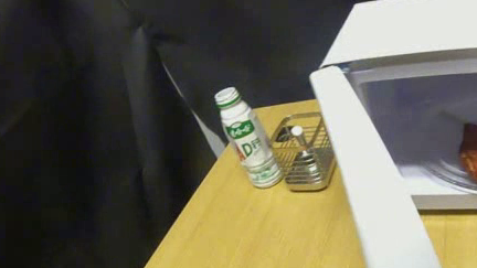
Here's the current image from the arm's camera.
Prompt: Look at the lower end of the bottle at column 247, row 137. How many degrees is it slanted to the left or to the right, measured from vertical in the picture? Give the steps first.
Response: Ends: lower column 271, row 186; upper column 223, row 89
Result: 26° to the right

